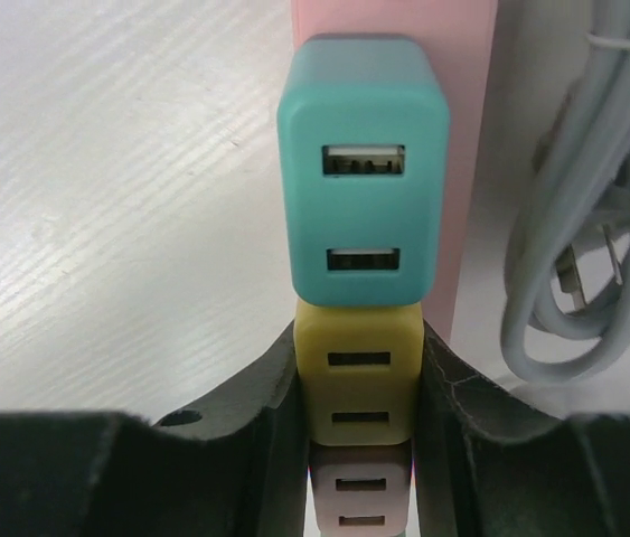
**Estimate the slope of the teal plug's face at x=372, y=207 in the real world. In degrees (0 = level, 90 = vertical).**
1°

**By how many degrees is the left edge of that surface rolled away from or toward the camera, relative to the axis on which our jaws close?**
toward by 3°

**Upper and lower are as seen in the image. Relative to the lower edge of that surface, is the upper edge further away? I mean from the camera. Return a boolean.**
false

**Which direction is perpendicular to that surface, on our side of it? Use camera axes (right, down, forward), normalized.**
(-0.04, 0.55, -0.83)

